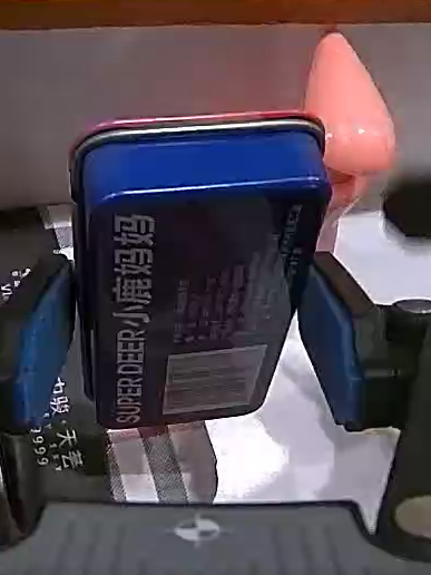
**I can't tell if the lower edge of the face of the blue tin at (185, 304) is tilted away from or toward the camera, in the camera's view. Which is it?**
away

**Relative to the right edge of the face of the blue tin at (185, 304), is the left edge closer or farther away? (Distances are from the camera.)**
closer

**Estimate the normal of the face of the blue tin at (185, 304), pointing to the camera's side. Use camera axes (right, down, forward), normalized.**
(0.20, 0.74, -0.64)

